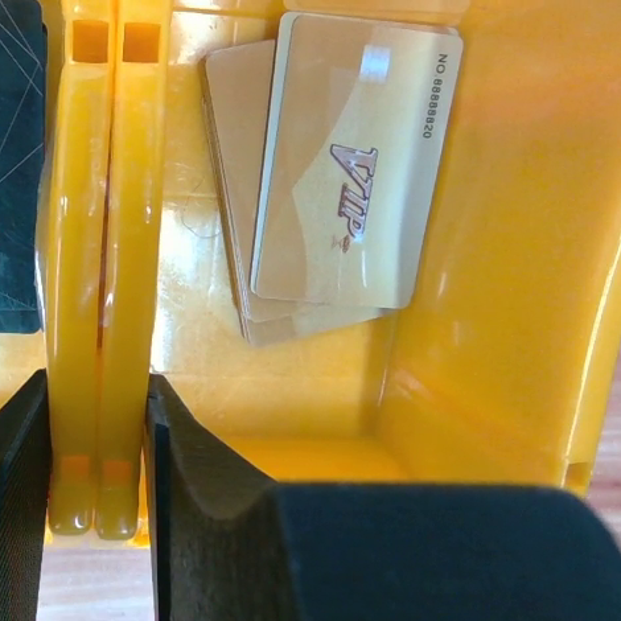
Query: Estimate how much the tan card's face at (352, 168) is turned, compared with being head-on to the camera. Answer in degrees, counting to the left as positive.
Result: -25
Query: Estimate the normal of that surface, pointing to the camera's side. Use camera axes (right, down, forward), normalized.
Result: x=0.36, y=0.24, z=-0.90
